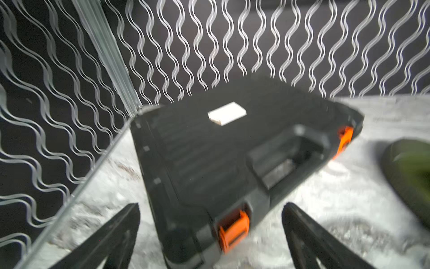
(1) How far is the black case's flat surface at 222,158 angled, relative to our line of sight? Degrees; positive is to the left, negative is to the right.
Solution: 2
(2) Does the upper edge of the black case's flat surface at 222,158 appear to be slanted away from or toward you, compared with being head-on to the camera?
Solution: away
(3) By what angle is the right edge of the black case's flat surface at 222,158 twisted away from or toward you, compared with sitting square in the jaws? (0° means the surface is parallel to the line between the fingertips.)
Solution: toward by 4 deg
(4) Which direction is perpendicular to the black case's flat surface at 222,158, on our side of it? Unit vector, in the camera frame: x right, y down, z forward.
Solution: [-0.06, -0.75, -0.66]
